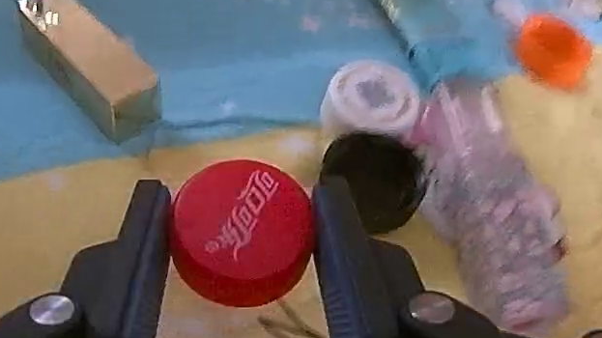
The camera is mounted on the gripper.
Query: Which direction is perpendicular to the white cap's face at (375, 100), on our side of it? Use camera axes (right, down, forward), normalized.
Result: [0.16, -0.57, -0.81]
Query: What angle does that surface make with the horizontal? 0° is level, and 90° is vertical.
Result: 2°
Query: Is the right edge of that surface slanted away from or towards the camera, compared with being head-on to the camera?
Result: Away from the camera
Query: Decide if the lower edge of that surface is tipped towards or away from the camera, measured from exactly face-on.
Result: Towards the camera
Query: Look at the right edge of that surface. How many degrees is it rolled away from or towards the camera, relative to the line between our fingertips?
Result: 4° away from the camera
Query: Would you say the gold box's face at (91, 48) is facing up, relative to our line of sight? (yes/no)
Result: Yes
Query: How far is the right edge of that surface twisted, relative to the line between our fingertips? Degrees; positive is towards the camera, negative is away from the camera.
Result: -1
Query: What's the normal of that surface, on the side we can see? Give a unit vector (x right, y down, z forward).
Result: [0.11, -0.56, -0.82]
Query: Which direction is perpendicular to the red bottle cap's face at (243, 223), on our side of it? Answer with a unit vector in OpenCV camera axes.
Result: [0.12, -0.57, -0.82]
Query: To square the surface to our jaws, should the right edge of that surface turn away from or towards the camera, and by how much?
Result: Turn it 2° towards the camera
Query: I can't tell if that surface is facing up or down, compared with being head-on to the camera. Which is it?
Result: Up
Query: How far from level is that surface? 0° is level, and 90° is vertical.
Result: 2°
